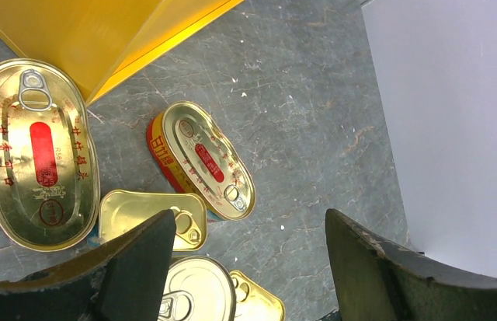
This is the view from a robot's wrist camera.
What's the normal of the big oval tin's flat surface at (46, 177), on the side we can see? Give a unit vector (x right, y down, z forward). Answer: x=0.64, y=-0.22, z=-0.73
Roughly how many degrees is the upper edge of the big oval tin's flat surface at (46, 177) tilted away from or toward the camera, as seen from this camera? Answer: Away from the camera by 11°
